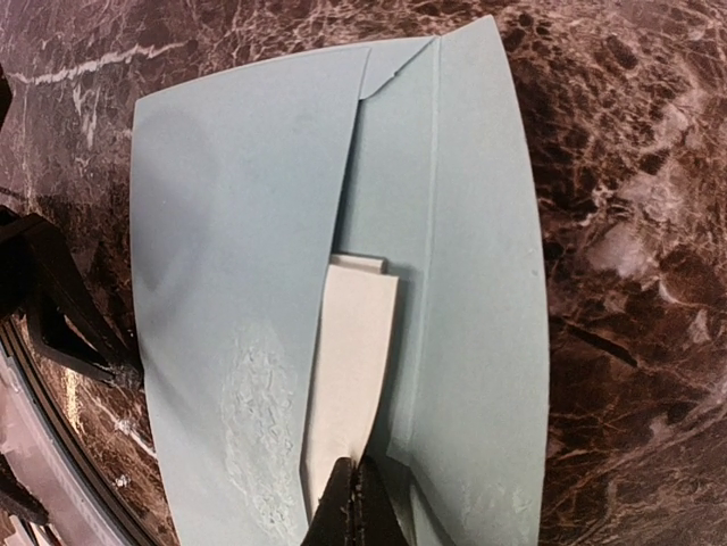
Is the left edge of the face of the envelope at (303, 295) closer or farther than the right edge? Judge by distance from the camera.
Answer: Farther.
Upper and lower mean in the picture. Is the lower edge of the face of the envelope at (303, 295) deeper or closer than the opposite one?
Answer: Deeper.
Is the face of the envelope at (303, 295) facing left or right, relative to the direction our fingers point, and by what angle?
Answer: 29 degrees left.
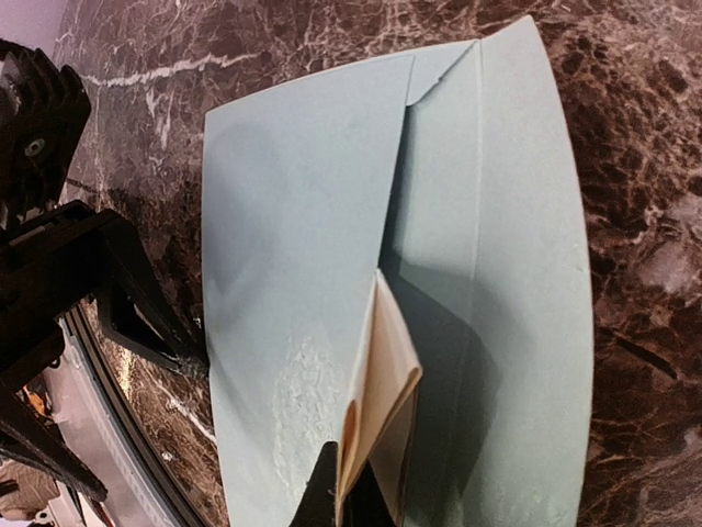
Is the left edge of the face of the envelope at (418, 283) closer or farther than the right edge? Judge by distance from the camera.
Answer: Farther.
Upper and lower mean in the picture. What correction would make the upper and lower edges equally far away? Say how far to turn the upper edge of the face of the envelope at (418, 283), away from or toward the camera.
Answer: Turn it 7 degrees away from the camera.
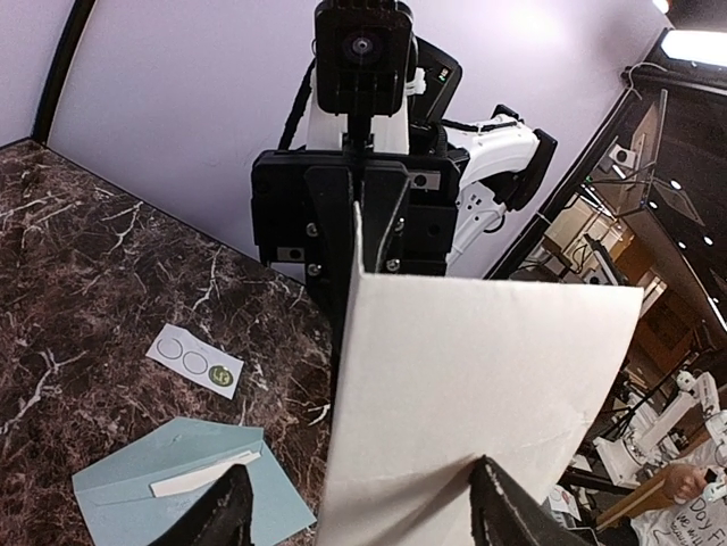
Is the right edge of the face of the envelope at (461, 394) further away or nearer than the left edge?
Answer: Further away.
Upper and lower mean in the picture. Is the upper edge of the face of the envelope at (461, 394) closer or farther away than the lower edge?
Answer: Closer.
